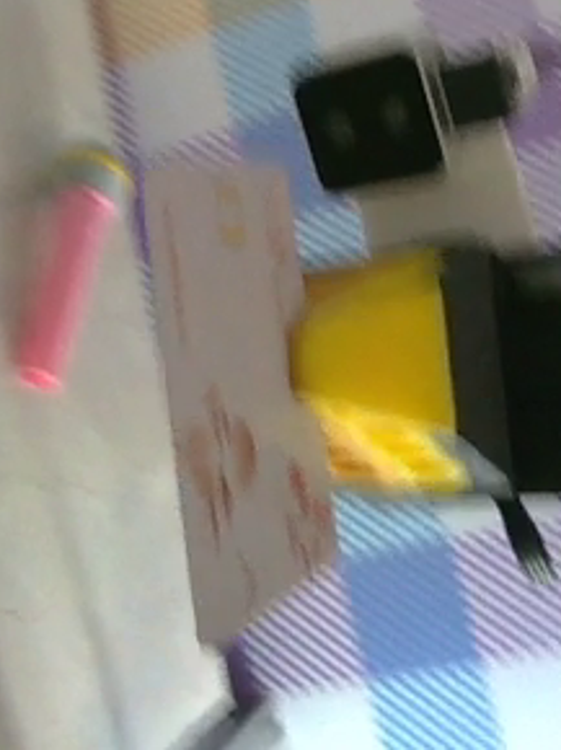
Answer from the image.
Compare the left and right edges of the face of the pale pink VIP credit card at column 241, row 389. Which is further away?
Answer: right
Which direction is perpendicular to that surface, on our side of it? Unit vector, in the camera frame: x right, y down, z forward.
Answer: x=0.84, y=-0.07, z=-0.55
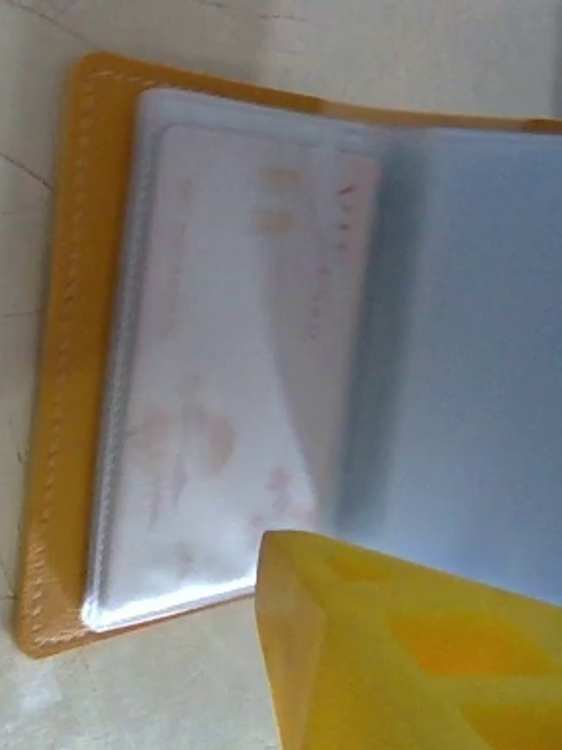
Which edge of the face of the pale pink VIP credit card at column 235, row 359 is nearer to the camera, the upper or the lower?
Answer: upper
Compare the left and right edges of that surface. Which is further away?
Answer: right
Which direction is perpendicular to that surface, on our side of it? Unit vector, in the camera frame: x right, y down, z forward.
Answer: x=0.74, y=0.24, z=-0.62
